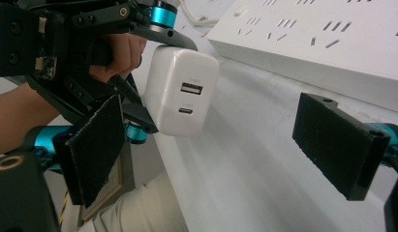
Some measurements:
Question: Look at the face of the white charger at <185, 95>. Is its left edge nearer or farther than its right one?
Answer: nearer

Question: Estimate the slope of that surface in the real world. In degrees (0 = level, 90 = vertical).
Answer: 76 degrees

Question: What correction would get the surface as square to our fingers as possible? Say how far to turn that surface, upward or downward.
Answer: turn it 3 degrees upward

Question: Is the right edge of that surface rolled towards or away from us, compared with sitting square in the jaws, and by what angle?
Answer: 11 degrees away from us

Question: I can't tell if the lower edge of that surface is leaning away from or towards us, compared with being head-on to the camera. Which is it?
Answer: away from us

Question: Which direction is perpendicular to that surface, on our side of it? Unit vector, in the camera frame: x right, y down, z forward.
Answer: (0.23, 0.35, -0.91)

